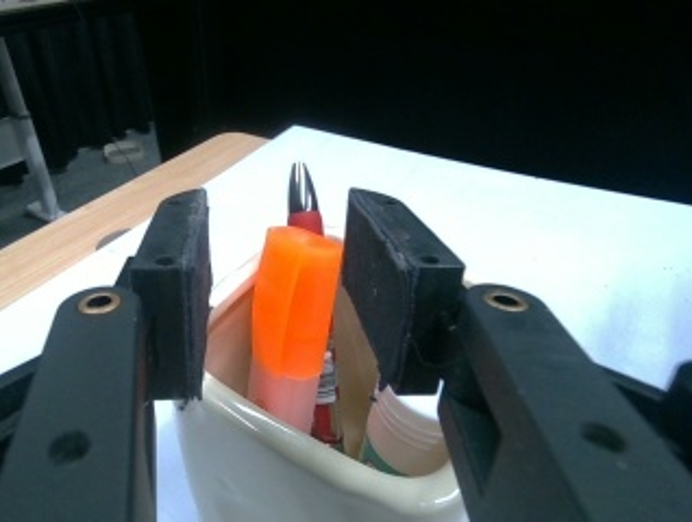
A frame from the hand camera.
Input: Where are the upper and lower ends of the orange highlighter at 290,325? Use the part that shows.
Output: 303,228 and 276,427
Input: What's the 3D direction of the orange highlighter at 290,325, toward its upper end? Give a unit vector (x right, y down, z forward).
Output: (0.15, -0.95, -0.27)
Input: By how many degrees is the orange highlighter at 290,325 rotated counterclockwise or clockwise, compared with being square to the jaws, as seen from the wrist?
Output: Clockwise by 6 degrees.
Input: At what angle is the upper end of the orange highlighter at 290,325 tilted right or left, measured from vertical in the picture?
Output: Right by 8 degrees.
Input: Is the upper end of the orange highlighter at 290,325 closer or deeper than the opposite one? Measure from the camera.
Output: Closer.
